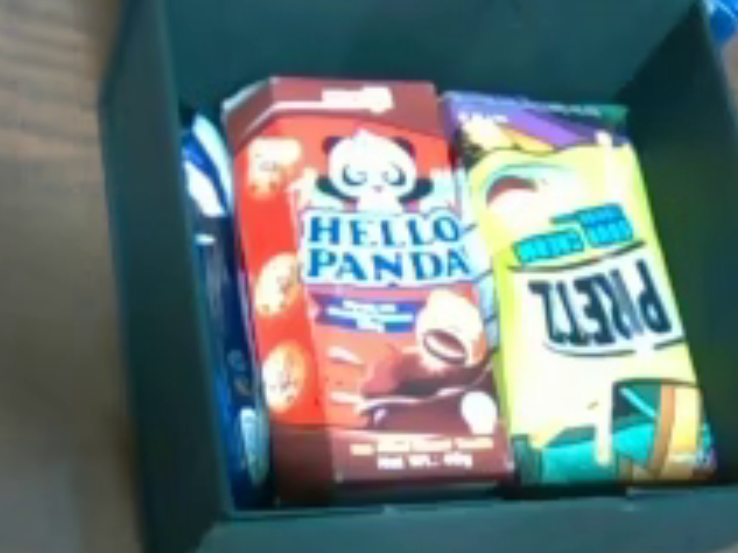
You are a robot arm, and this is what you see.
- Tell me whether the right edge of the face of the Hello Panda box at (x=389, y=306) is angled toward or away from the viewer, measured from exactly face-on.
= away
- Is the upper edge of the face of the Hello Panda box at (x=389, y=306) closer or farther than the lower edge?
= farther
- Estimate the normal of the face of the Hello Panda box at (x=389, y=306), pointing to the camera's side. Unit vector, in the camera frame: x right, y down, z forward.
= x=0.28, y=-0.48, z=-0.83
